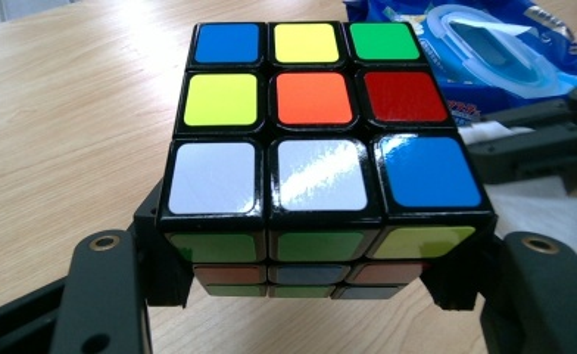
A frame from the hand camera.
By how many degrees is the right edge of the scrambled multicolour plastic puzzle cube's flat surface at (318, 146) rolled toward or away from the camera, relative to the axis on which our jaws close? Toward by 1 degree.
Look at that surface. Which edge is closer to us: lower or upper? Lower.
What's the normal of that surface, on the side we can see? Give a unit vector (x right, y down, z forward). x=0.04, y=-0.48, z=-0.88
